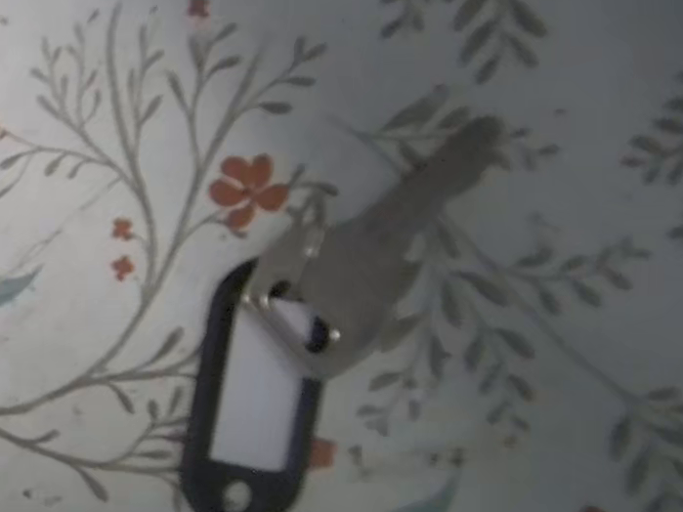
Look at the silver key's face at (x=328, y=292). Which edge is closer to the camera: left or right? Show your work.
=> Normal (right, down, forward): [0.57, -0.04, -0.82]
Result: Left.
